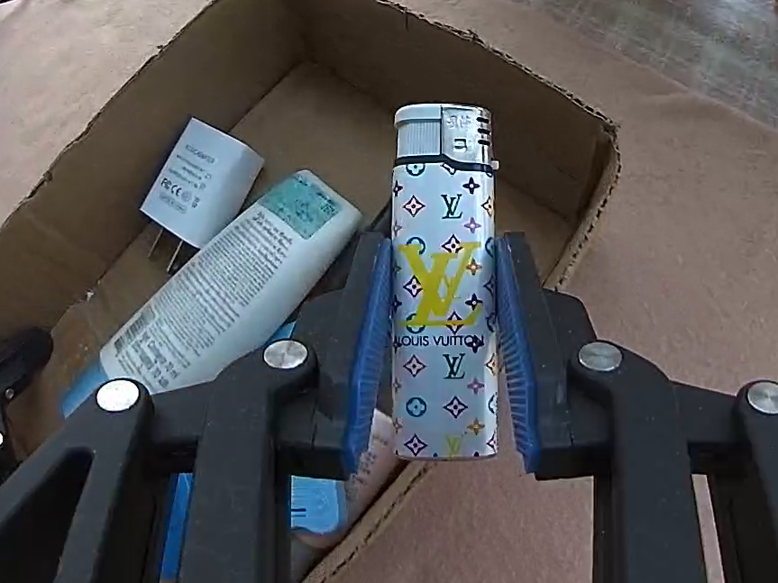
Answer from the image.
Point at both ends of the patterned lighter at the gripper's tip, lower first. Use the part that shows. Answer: (446, 460) and (440, 104)
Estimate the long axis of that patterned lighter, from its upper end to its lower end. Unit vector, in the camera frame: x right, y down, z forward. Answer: [0.00, 1.00, -0.04]
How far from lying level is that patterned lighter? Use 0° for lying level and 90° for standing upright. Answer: 12 degrees.
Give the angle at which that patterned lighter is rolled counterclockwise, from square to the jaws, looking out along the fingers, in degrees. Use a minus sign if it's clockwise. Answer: 1
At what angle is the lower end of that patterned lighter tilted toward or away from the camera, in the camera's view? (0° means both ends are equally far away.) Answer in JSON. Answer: {"direction": "toward", "degrees": 4}
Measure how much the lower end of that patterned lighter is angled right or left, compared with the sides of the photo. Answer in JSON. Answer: {"direction": "right", "degrees": 1}
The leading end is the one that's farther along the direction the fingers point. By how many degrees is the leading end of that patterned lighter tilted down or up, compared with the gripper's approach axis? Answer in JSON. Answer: {"direction": "up", "degrees": 54}
